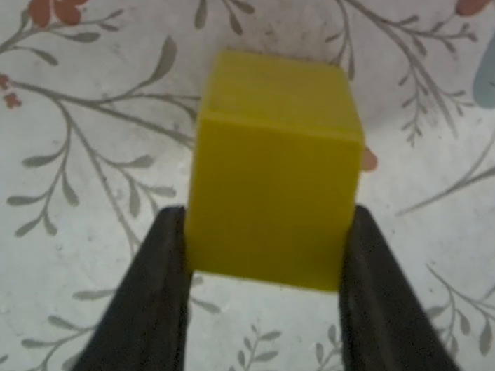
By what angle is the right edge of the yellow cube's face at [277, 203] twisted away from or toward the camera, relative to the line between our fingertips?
0 degrees
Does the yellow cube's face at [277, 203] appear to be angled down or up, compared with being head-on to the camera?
down
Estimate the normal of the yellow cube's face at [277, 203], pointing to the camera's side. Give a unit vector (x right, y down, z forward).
x=-0.03, y=0.51, z=-0.86
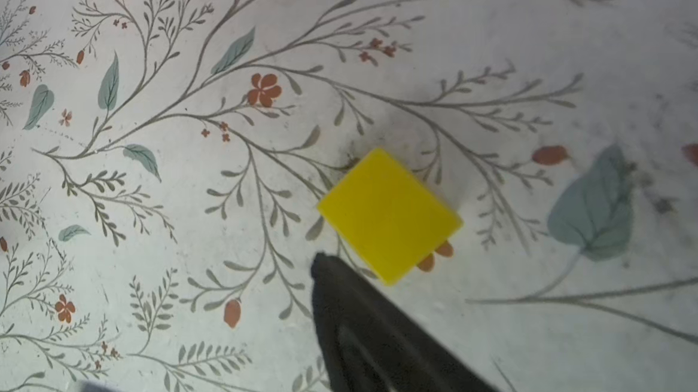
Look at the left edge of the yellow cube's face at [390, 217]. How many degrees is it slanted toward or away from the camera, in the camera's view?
away by 3 degrees
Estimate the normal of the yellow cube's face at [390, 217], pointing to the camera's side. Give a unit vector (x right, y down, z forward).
x=-0.13, y=0.07, z=-0.99
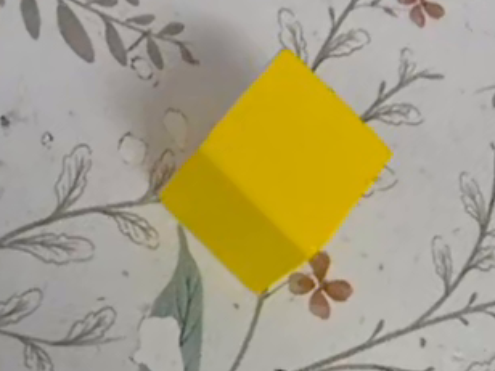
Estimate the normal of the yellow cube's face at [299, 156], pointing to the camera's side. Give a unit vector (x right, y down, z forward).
x=0.35, y=-0.33, z=-0.88
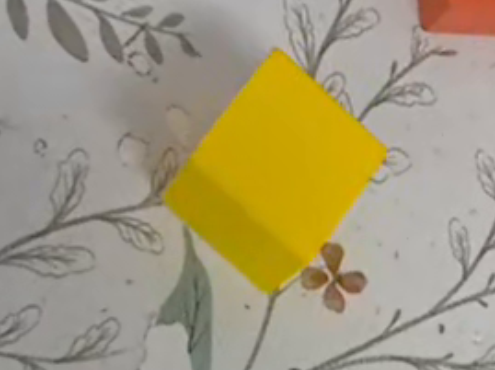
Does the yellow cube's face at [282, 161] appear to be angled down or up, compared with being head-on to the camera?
up
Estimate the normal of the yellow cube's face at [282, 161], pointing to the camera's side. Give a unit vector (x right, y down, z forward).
x=0.26, y=-0.26, z=-0.93
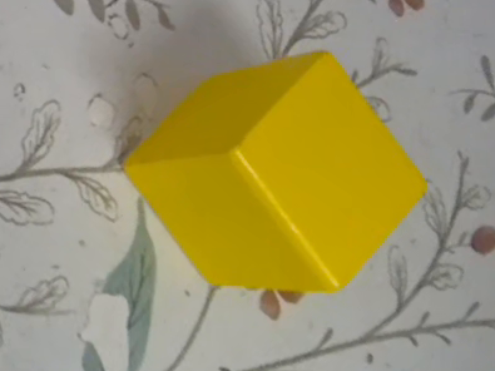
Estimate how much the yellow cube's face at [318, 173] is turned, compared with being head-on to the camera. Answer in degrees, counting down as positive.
-7
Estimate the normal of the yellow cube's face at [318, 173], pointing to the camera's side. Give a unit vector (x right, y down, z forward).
x=0.67, y=-0.08, z=-0.74
